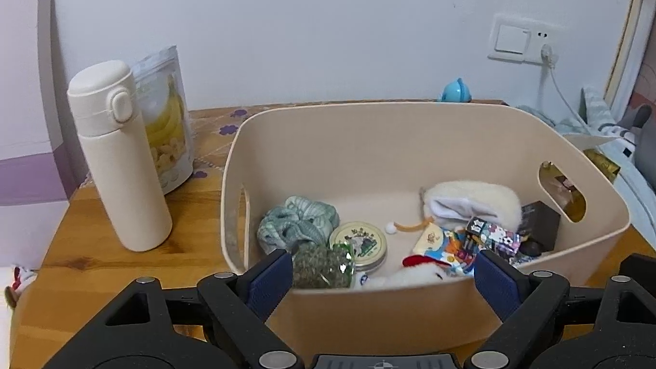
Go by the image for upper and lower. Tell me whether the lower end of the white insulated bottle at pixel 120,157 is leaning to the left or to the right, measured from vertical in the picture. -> right
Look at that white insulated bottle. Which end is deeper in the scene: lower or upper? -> lower
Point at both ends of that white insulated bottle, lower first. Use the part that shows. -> 154,247 and 98,63
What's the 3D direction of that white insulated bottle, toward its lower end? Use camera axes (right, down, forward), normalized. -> (-0.03, 0.78, 0.63)
